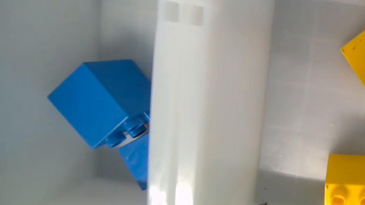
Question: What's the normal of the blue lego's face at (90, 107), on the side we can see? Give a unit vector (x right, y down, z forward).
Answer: [-0.54, 0.19, -0.82]

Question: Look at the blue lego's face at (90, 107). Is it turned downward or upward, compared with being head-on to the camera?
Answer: Down

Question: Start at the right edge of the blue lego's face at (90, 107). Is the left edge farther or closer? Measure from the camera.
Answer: Farther

